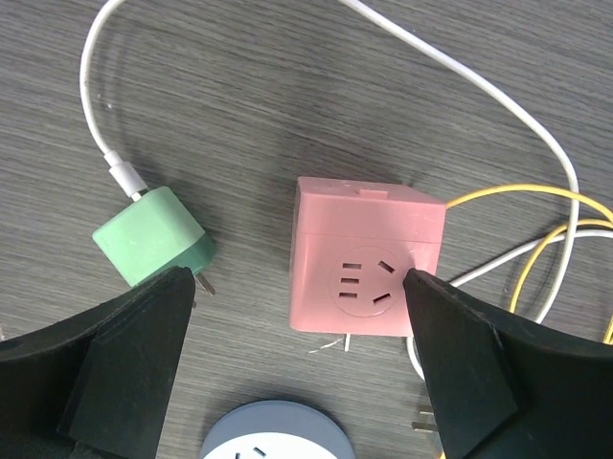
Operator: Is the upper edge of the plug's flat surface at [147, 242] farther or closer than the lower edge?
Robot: Closer
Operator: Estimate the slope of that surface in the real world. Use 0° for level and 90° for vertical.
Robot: 3°
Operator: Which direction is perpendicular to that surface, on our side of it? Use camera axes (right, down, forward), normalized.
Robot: x=0.03, y=0.19, z=-0.98
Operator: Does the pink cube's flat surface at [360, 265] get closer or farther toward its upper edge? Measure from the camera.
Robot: Closer
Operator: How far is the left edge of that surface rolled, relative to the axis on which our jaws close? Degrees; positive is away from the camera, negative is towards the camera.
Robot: -2
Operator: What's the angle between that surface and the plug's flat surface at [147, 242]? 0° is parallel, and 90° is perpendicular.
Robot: 4°
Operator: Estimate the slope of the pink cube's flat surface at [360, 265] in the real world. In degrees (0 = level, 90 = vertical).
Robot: 1°
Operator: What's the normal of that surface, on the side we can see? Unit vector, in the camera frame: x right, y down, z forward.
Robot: x=0.04, y=0.26, z=-0.97
